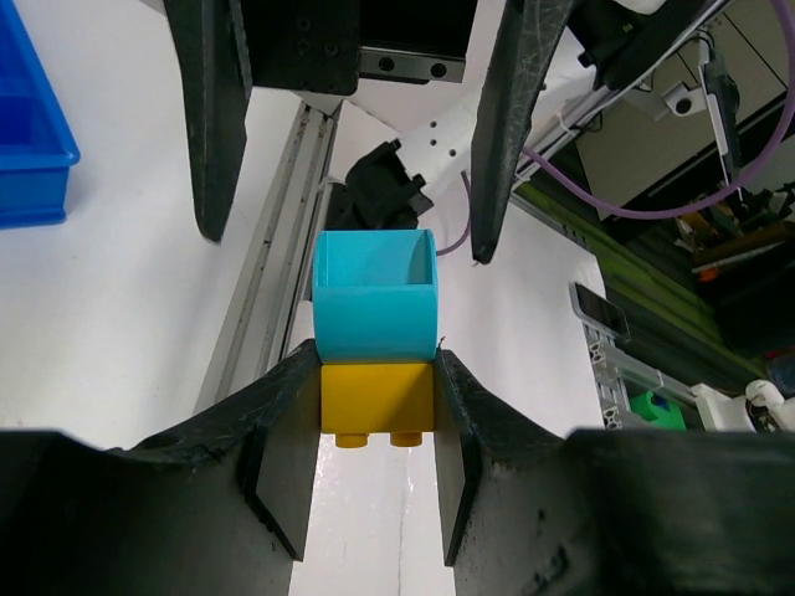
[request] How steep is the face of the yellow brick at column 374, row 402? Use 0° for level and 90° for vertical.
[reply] 48°.
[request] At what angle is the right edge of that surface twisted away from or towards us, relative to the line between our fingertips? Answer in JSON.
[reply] {"direction": "away", "degrees": 2}
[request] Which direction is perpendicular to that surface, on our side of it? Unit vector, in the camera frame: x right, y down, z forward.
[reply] x=0.02, y=0.03, z=-1.00
